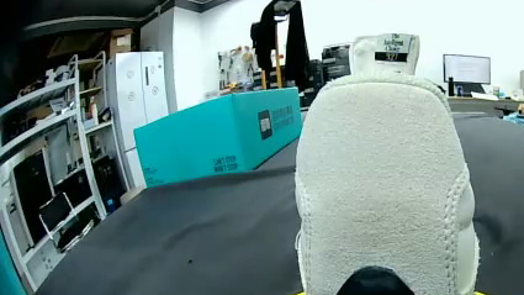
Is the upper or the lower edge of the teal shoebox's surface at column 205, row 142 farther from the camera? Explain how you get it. Normal (right, down, forward): (-0.41, 0.24, -0.88)
Result: lower
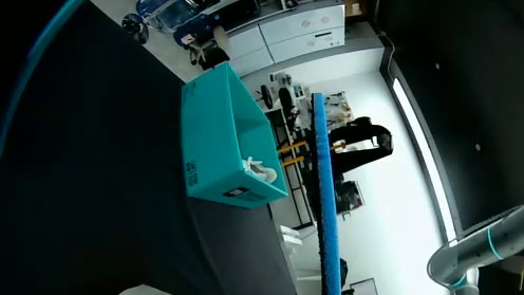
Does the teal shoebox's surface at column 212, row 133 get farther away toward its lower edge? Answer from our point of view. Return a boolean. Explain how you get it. Normal (right, down, forward): (-0.34, -0.33, -0.88)
Result: false
